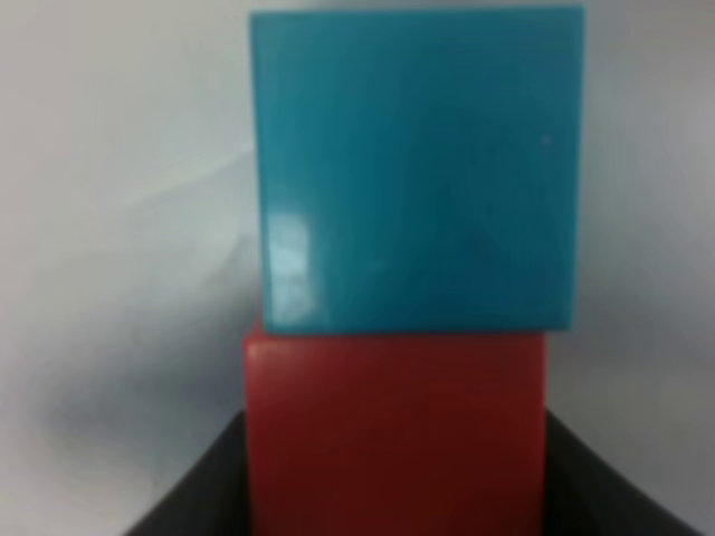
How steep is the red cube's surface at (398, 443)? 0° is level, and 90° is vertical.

4 deg

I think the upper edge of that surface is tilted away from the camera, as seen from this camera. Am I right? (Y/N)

N

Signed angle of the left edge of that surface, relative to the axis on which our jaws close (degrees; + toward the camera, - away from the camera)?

1

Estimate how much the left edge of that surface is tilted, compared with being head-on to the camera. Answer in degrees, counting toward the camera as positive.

5

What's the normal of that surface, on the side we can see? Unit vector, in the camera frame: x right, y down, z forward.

(0.02, 0.16, -0.99)

